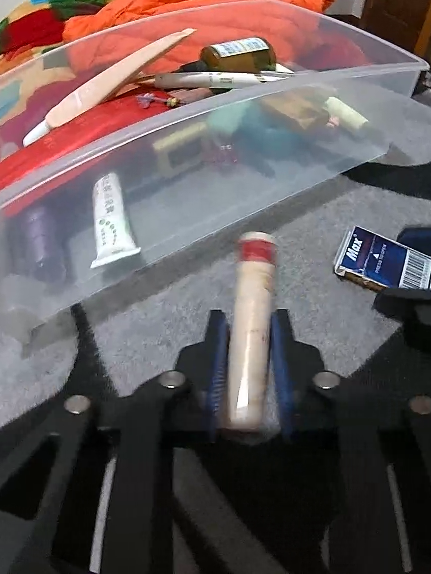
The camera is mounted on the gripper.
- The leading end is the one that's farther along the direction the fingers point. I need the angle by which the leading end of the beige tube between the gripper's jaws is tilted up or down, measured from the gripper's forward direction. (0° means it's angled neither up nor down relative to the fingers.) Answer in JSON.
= {"direction": "up", "degrees": 41}
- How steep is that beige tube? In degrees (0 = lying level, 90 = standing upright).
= 2 degrees.
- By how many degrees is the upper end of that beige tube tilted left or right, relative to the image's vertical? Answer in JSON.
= {"direction": "right", "degrees": 4}
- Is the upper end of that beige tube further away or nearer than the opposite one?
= Further away.
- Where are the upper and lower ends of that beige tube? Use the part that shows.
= 258,232 and 243,430
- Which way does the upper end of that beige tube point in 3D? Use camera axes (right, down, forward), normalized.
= x=0.13, y=-0.90, z=0.41
